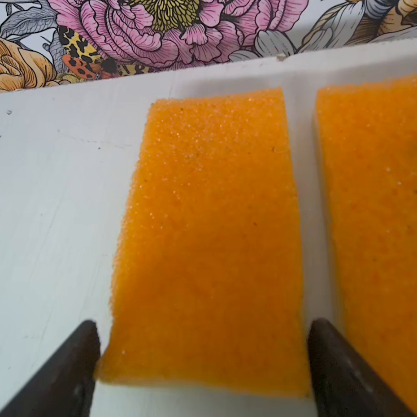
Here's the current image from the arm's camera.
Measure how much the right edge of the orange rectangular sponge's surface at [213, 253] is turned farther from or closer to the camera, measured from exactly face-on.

8° closer

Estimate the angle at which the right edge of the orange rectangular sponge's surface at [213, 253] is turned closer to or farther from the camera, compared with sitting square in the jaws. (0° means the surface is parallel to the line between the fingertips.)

10° closer

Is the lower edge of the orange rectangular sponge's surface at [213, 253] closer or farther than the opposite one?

Closer

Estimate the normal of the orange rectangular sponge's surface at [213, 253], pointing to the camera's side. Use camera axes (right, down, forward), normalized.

[-0.15, -0.43, -0.89]

